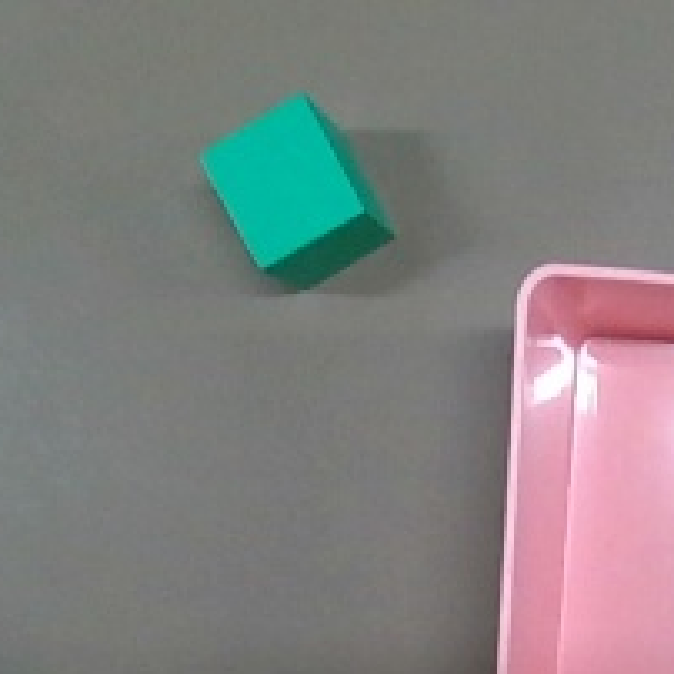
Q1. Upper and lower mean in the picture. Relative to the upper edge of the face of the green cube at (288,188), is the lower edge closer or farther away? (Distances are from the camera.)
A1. Closer.

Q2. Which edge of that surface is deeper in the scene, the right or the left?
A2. Left.

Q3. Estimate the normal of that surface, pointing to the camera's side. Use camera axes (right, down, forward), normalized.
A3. [-0.30, -0.09, -0.95]

